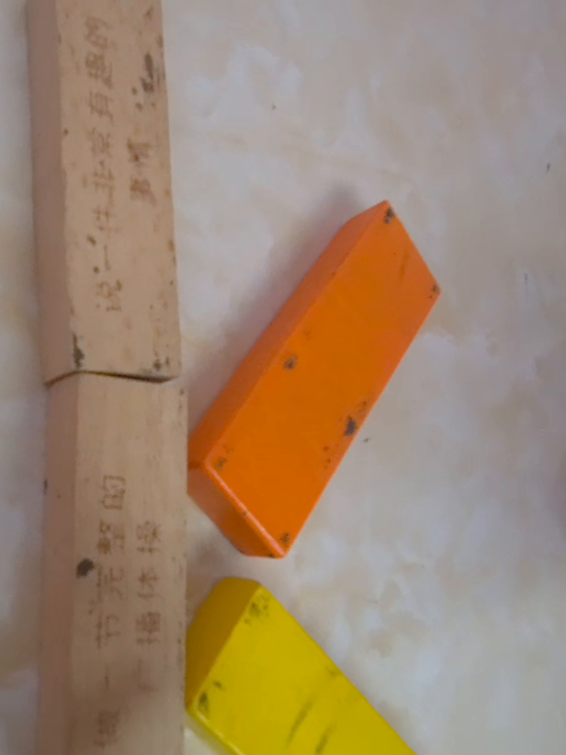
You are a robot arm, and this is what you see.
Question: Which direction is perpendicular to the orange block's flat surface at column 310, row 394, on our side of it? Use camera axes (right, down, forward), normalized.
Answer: [0.67, -0.15, -0.73]

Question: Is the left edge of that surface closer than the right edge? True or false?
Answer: true

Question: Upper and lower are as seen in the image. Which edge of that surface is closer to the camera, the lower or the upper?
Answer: the lower edge

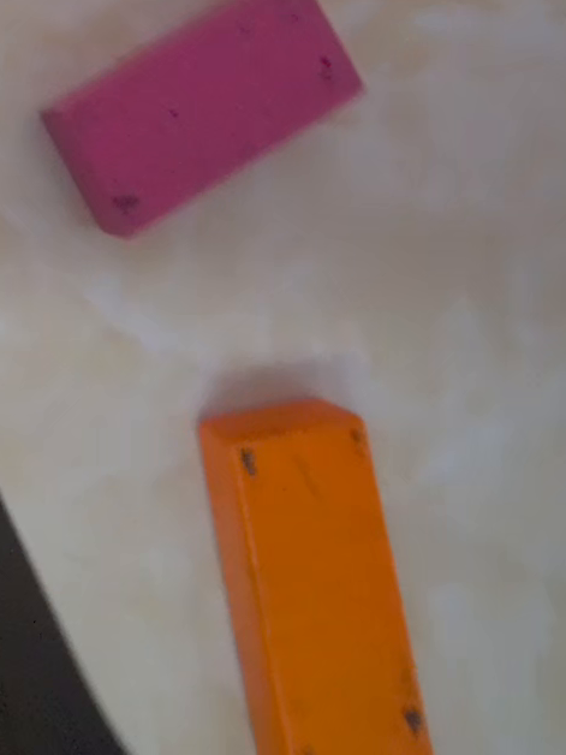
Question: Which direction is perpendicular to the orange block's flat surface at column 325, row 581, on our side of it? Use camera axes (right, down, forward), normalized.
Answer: [0.53, 0.20, -0.82]

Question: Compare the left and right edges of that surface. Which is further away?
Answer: the right edge

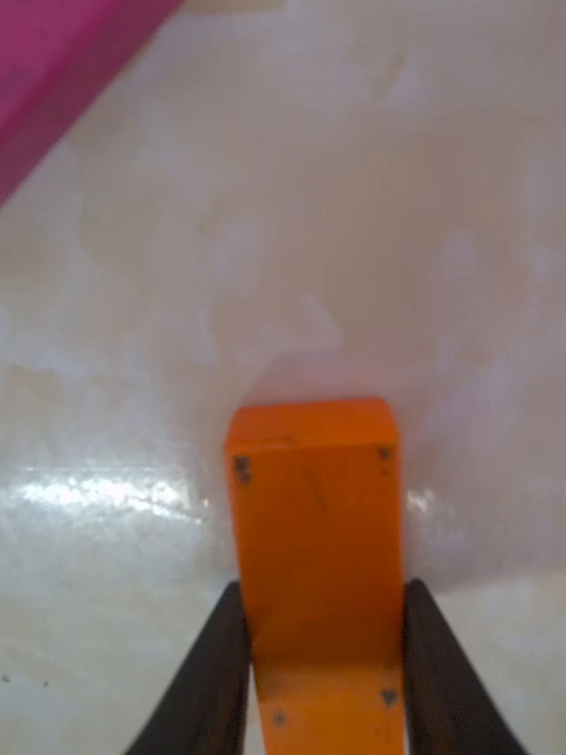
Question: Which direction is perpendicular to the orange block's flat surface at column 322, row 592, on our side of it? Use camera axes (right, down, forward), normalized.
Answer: [-0.04, 0.32, -0.95]

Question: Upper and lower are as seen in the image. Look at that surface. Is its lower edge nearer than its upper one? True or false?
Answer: false

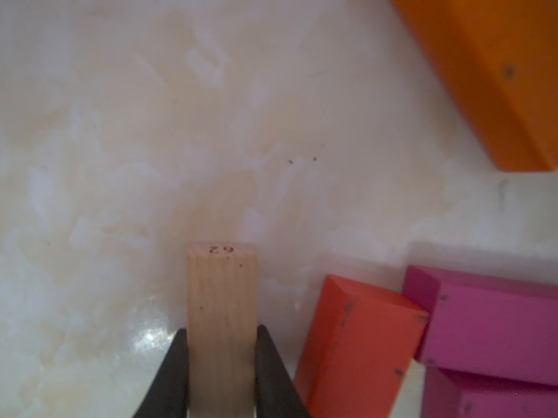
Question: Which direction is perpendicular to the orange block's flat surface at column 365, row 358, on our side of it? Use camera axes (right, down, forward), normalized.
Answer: [0.21, 0.16, -0.96]

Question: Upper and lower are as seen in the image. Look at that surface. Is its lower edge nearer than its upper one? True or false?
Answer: false

